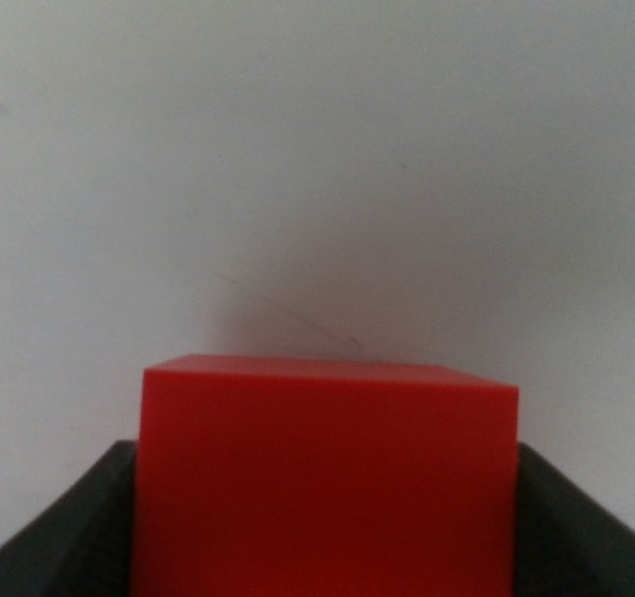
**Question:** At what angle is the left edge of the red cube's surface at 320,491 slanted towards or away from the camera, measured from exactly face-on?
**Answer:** towards the camera by 4 deg

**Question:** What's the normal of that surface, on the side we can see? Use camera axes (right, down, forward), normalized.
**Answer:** [0.06, -0.10, -0.99]

